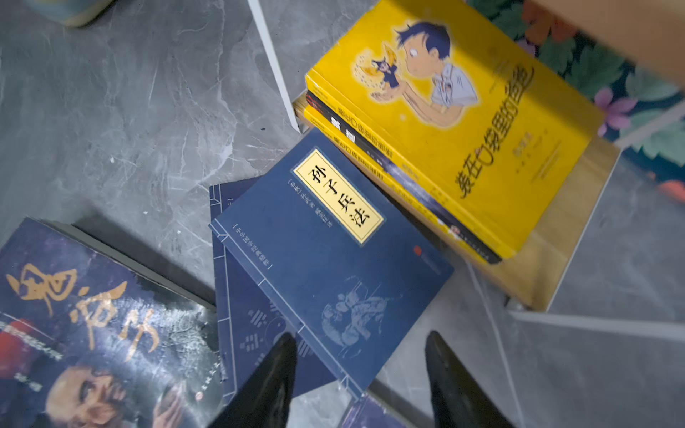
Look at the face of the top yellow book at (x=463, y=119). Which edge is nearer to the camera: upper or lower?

lower

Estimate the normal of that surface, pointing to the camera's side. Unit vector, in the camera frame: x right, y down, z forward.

x=-0.04, y=-0.19, z=-0.98

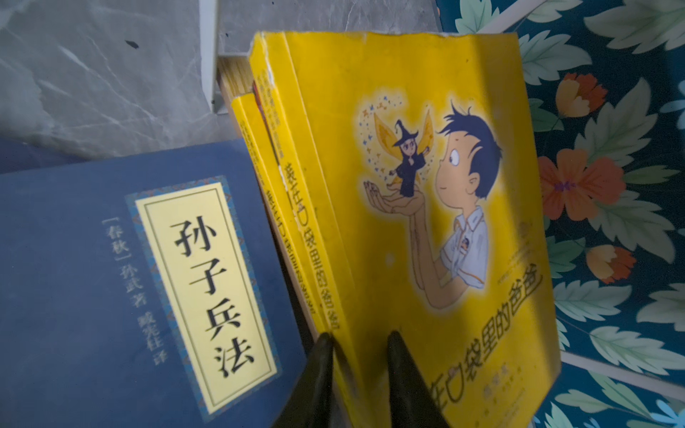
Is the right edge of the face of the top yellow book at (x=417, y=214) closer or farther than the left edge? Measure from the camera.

farther

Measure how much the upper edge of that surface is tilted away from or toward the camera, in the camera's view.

1 degree toward

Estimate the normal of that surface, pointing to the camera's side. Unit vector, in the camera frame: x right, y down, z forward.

x=0.45, y=0.02, z=-0.89

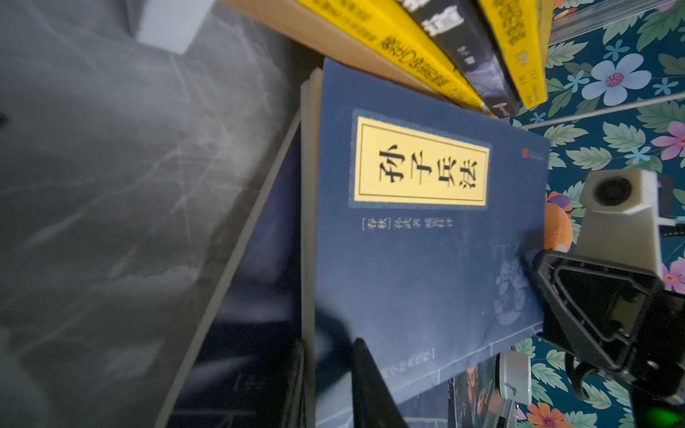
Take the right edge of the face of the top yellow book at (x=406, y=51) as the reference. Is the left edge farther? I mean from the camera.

no

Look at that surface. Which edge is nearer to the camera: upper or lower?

upper

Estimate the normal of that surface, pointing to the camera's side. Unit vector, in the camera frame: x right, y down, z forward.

x=0.17, y=0.99, z=0.01

